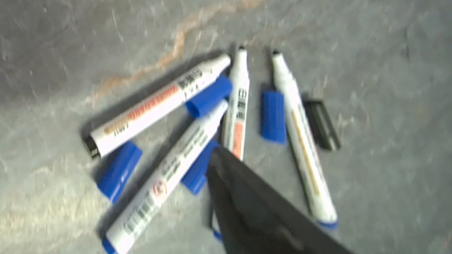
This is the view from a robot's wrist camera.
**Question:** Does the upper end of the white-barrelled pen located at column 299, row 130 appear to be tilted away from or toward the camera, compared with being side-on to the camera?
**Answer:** Toward.

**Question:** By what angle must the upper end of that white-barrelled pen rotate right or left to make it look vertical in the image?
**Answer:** Turn it right by 16°.

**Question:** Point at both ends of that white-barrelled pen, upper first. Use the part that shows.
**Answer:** column 276, row 50 and column 327, row 228

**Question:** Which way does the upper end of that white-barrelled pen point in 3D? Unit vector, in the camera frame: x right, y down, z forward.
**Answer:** x=-0.17, y=-0.91, z=-0.39

